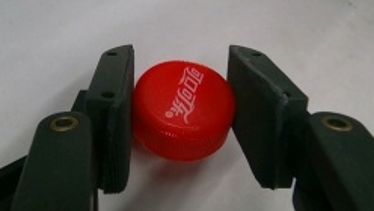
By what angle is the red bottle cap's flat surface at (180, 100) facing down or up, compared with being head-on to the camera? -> 37 degrees up
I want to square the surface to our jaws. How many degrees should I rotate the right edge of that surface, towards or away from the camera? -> turn it 6 degrees towards the camera
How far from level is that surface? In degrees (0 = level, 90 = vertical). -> 13 degrees
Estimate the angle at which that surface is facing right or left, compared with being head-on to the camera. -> 11 degrees right
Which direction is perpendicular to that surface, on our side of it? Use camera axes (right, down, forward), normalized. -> [0.17, -0.59, -0.79]
